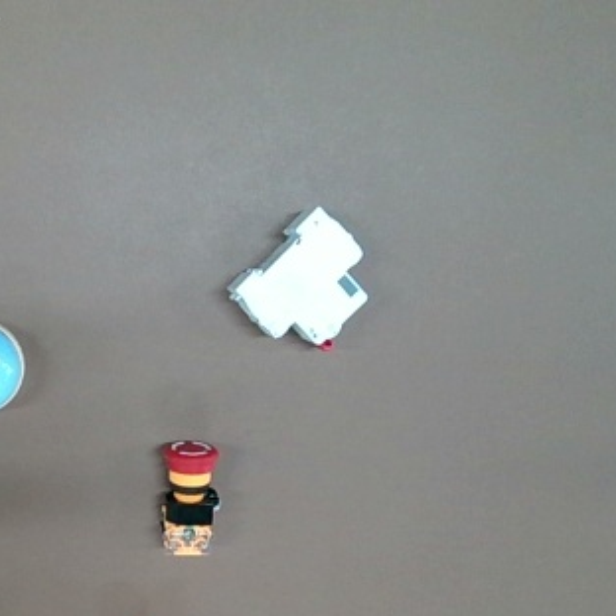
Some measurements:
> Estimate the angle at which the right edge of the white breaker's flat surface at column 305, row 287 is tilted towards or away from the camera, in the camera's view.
away by 15 degrees
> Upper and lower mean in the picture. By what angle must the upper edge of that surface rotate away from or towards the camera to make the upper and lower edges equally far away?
turn it away from the camera by 2 degrees
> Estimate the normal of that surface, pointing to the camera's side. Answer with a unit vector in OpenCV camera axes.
x=0.26, y=0.06, z=-0.96
